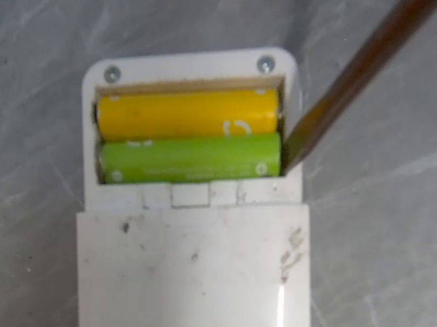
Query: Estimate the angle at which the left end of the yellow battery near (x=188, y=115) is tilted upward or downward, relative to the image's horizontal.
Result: Down by 3 degrees.
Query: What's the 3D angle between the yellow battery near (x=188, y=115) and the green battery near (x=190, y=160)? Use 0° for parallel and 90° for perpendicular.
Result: 3 degrees.
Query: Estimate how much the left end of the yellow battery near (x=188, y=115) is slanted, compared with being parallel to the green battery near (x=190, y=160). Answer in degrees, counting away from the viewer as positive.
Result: -3
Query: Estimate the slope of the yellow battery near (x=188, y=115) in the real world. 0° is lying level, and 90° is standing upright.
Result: 11 degrees.
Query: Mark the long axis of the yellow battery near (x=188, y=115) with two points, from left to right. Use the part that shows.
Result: (x=97, y=121) and (x=278, y=110)
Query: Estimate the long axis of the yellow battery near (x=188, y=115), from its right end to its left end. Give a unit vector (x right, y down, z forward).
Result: [-1.00, 0.03, 0.03]
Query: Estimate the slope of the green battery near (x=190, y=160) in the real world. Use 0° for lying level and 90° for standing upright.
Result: 9 degrees.
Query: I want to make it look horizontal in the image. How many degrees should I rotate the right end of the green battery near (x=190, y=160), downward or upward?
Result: Turn it down by 2 degrees.
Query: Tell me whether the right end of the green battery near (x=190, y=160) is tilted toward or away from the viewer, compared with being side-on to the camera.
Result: Toward.
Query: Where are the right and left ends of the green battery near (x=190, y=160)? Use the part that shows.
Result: (x=280, y=158) and (x=100, y=163)
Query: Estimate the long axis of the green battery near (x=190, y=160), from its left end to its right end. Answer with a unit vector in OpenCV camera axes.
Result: [1.00, -0.02, -0.08]
